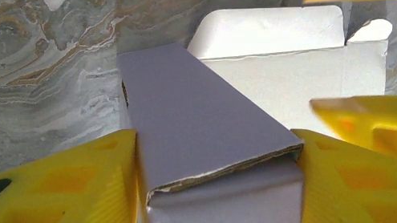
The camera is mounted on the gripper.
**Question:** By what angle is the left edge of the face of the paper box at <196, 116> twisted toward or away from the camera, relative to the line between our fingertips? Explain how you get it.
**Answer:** Normal (right, down, forward): x=-0.09, y=-0.91, z=-0.40
Line between the fingertips: x=1.00, y=0.00, z=-0.05
Result: away by 4°

